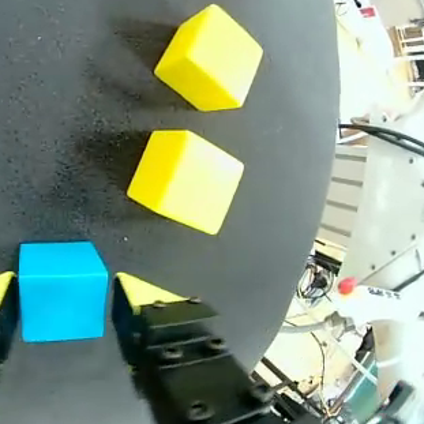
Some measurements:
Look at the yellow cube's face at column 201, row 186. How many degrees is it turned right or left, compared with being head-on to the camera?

right by 34 degrees

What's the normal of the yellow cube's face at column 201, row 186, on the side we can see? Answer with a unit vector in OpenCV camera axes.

[0.59, 0.23, -0.78]

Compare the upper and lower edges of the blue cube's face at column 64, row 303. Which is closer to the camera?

upper

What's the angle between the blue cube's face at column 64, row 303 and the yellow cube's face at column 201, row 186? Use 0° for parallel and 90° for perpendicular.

3 degrees

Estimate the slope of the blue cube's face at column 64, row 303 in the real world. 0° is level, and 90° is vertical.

3 degrees

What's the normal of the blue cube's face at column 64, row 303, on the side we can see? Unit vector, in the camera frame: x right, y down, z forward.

[0.55, 0.23, -0.80]

